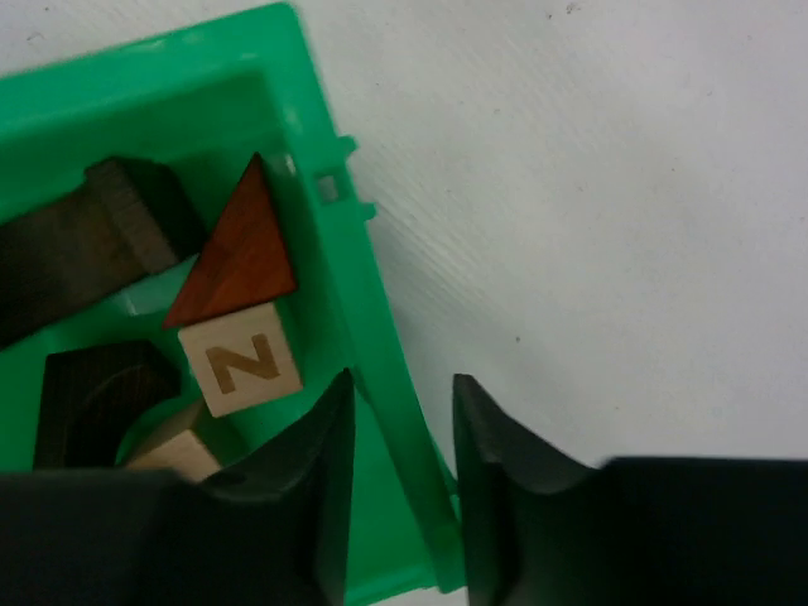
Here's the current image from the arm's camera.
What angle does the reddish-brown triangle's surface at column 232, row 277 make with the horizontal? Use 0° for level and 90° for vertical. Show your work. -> Normal (right, down, forward): x=0.08, y=-0.13, z=-0.99
Up: x=0.14, y=0.23, z=-0.96
Result: 21°
